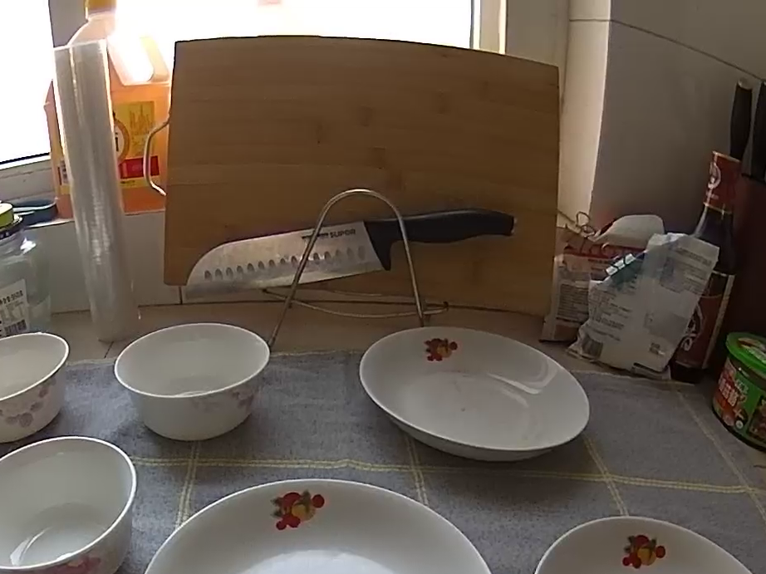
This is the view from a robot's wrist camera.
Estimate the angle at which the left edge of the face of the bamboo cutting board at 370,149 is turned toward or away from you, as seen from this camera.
Toward by 1°

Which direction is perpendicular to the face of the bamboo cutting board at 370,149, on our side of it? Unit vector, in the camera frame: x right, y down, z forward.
(0.04, -0.01, -1.00)

